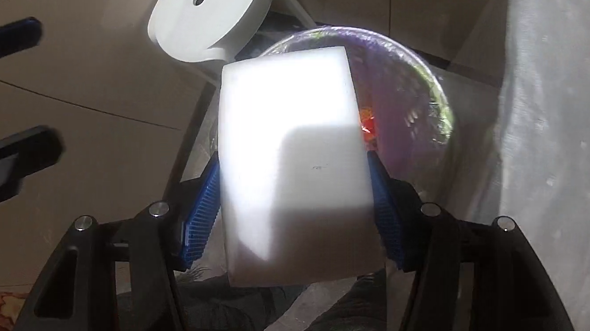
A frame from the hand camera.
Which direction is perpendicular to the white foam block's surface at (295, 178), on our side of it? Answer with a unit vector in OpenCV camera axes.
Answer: (-0.10, -0.17, -0.98)
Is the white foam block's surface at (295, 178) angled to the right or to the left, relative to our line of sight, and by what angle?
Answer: 5 deg left.
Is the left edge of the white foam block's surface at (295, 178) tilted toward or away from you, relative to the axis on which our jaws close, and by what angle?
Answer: 6 deg away.
